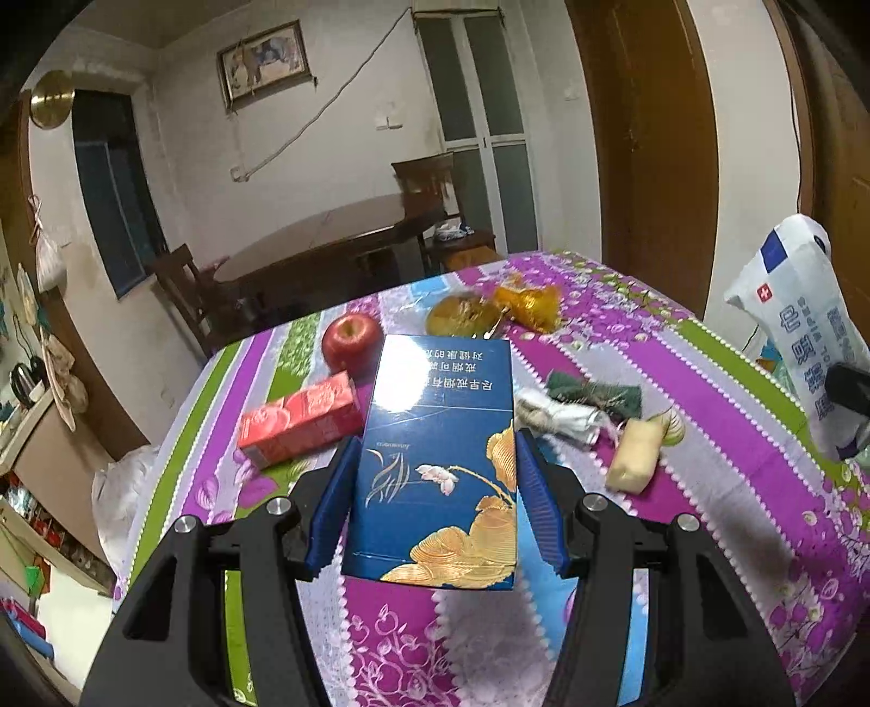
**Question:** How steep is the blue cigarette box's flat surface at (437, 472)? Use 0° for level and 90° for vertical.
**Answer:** 21°

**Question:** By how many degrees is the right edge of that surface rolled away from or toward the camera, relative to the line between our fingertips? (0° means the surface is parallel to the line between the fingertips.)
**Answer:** toward the camera by 2°

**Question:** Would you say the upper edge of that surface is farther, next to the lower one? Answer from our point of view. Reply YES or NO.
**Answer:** YES

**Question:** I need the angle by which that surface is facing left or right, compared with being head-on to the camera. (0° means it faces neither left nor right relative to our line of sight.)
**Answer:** left by 2°

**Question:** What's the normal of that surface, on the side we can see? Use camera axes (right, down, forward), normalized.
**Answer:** (-0.03, -0.62, -0.79)

